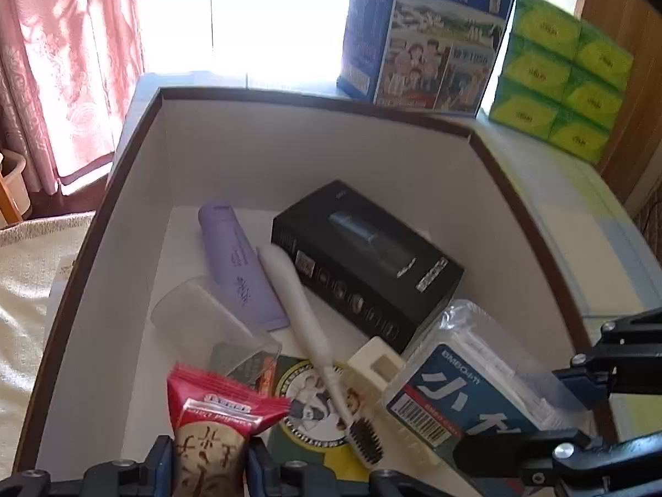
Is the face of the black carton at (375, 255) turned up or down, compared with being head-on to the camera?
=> Up.
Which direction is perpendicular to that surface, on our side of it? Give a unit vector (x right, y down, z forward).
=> x=0.21, y=-0.68, z=-0.70
